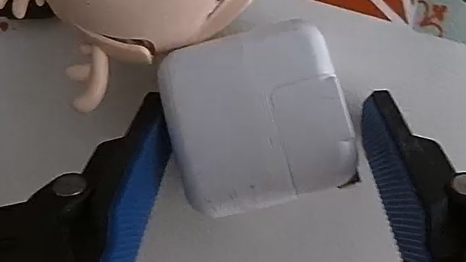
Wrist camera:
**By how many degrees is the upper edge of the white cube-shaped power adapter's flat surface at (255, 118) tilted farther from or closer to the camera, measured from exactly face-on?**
Farther by 5°

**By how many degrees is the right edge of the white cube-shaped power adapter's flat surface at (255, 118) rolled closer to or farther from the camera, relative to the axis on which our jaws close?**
0°

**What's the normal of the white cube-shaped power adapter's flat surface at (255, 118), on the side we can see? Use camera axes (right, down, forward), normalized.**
(-0.08, -0.06, -1.00)

